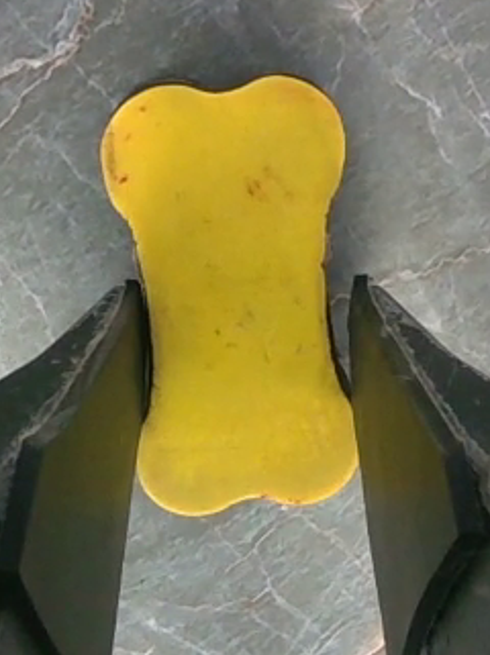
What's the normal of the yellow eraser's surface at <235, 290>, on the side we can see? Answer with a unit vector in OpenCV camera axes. [0.05, 0.27, -0.96]
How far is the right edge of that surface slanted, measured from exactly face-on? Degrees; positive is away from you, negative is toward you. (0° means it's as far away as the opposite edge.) 2
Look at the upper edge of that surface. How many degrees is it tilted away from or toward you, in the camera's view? 13° toward
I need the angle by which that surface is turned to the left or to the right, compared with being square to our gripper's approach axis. 5° right
